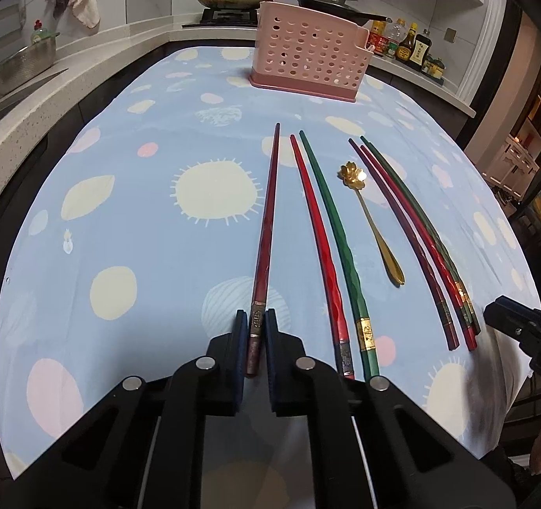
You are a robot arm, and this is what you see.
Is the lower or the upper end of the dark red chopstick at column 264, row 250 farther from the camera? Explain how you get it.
Ends: upper column 278, row 123; lower column 250, row 377
Axis, lower to upper (right, down, forward): (0.08, -0.84, 0.54)
Result: upper
